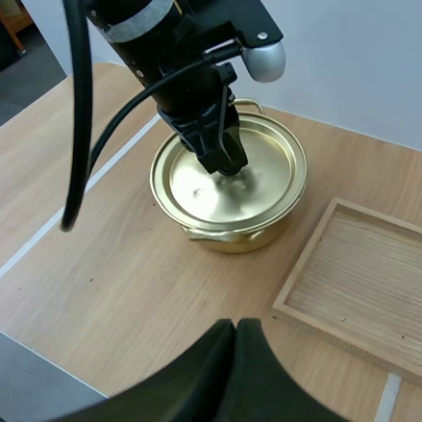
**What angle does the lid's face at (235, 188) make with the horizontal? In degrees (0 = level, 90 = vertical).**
1°

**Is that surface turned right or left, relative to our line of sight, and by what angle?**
10° left

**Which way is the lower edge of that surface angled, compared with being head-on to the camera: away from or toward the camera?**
toward

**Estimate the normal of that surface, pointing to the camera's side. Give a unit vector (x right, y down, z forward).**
[-0.18, -0.63, -0.76]

